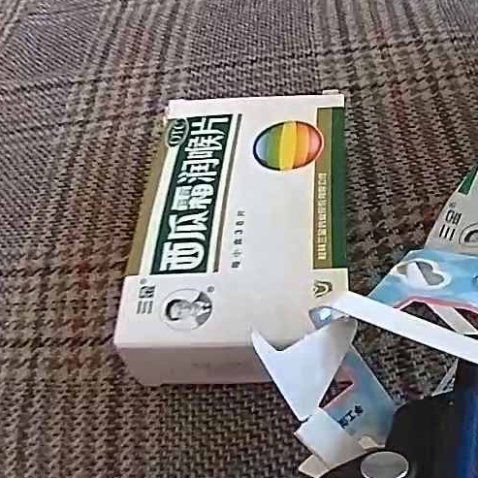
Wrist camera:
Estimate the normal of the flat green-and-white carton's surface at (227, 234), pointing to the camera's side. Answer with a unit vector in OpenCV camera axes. [-0.20, -0.61, -0.77]
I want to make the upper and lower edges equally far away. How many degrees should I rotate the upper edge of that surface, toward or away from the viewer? turn it 39 deg toward the viewer
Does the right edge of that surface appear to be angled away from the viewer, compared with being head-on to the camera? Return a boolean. false
